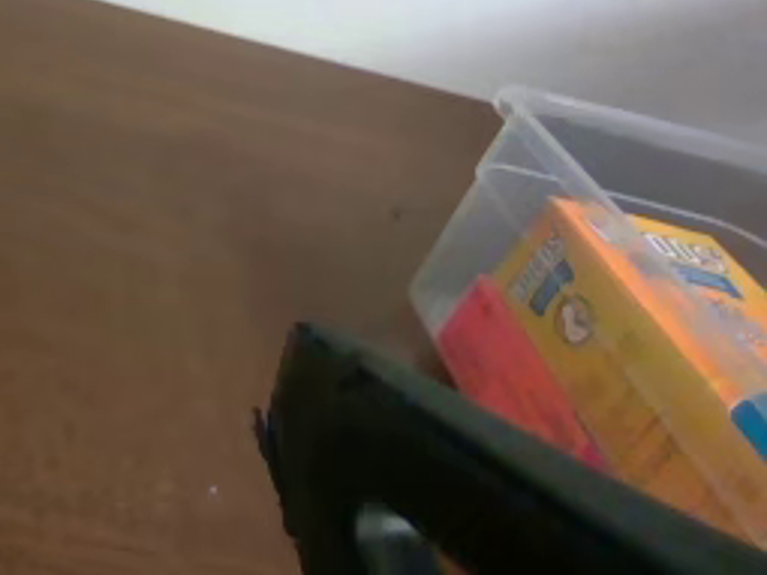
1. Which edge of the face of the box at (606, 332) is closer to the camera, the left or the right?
the right edge
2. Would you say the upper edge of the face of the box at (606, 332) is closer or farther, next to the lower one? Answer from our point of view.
farther
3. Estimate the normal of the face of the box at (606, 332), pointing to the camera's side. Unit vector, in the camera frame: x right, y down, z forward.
[-0.85, -0.12, -0.52]
